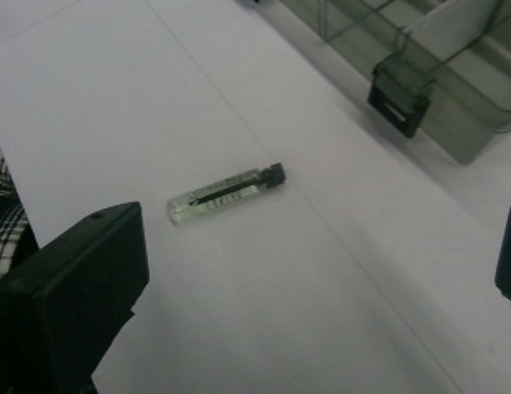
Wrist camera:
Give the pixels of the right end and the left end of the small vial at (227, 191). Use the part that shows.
(283, 172) and (168, 211)
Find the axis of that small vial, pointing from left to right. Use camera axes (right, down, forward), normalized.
x=0.94, y=-0.33, z=-0.06
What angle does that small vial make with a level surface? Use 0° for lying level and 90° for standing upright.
1°
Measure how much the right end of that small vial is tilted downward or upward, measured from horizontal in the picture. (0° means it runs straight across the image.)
upward by 19°
